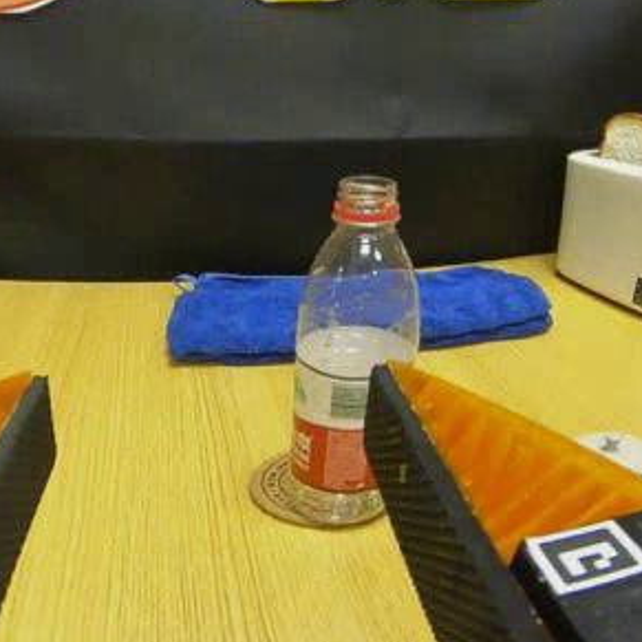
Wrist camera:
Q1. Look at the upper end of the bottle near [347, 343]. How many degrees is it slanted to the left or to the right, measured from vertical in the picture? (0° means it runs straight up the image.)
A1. 11 degrees right

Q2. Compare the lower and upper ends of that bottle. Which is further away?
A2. lower

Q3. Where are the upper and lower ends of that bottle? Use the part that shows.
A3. [375, 177] and [311, 507]

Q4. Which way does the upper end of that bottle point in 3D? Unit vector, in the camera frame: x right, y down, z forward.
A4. [0.13, -0.93, -0.34]

